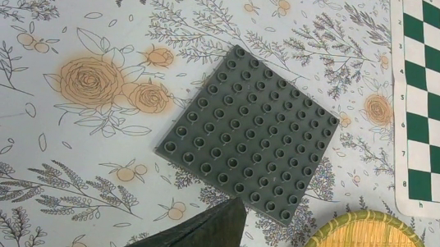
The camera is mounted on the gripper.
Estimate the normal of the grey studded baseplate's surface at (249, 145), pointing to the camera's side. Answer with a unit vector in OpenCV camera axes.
[0.22, -0.31, -0.92]
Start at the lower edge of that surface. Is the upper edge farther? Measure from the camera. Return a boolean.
true
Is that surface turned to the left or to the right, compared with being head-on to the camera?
right
